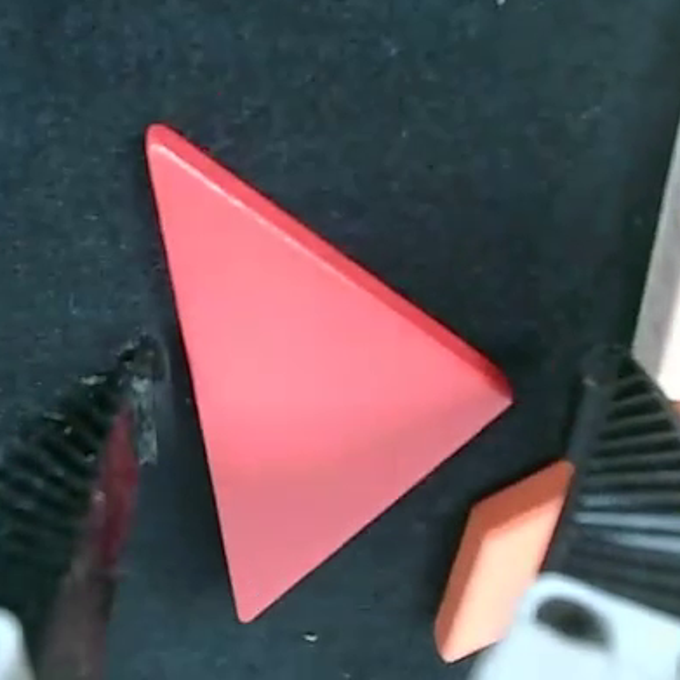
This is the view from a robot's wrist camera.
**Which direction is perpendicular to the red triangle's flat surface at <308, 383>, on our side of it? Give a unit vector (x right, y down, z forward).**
x=0.12, y=0.54, z=-0.83

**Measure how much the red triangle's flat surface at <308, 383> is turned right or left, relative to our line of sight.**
6 degrees right

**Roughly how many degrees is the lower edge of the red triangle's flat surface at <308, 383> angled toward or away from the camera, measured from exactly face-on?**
36 degrees away from the camera

